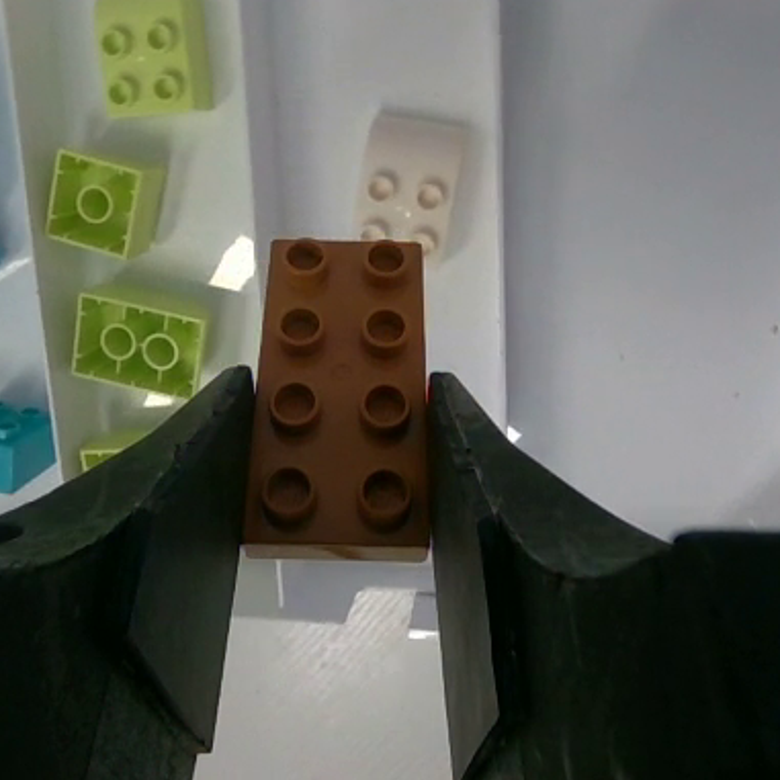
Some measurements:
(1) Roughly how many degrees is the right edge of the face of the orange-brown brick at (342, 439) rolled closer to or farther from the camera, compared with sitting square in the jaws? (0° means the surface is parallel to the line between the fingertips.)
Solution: farther from the camera by 1 deg
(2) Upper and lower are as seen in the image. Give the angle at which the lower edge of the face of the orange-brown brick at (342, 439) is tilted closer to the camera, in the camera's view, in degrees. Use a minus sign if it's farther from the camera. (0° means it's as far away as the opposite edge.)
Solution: 23
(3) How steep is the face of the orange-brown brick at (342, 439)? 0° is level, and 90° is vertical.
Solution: 46 deg
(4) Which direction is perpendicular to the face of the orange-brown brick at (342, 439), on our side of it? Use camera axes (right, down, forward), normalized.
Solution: x=0.03, y=-0.44, z=-0.90
